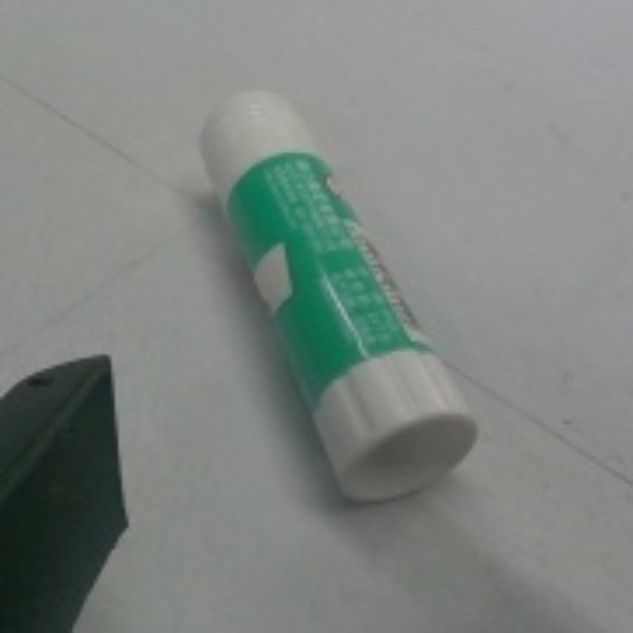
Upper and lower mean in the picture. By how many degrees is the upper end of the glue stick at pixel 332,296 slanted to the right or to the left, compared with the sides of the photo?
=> 27° to the left
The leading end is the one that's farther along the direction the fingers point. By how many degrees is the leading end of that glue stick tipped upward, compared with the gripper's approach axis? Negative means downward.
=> 37
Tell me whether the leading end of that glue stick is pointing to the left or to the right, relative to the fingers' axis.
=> to the left
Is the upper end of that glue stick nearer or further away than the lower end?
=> further away
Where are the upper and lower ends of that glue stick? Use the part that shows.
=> 230,101 and 429,484
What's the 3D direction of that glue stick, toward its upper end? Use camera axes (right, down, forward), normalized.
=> [-0.36, -0.73, 0.58]
